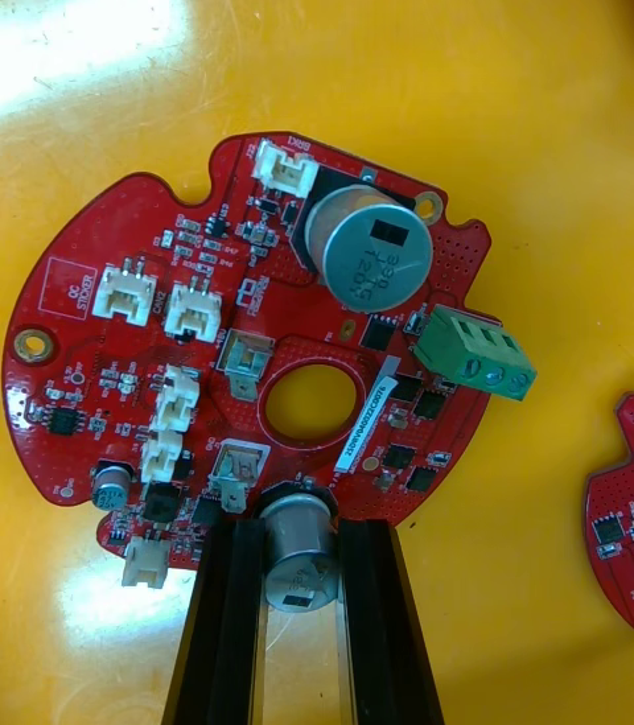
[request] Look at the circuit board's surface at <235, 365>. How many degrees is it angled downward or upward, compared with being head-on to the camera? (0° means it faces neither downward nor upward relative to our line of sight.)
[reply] downward by 25°
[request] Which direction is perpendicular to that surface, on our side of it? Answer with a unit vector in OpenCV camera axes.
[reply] x=0.17, y=0.41, z=-0.90
